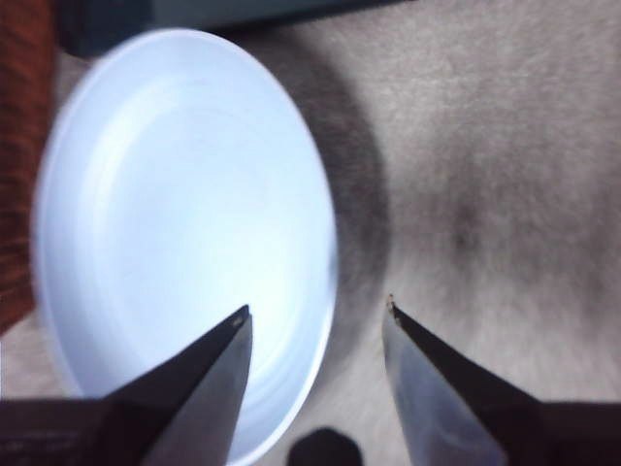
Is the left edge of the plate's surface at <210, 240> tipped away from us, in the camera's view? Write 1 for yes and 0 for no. 1
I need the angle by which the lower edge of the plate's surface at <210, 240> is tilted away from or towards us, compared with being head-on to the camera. 3 degrees away.
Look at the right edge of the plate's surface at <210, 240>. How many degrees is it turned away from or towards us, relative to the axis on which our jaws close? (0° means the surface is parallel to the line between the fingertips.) 32 degrees towards.
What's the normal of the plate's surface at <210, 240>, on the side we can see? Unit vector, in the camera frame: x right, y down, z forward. x=-0.53, y=0.03, z=-0.85
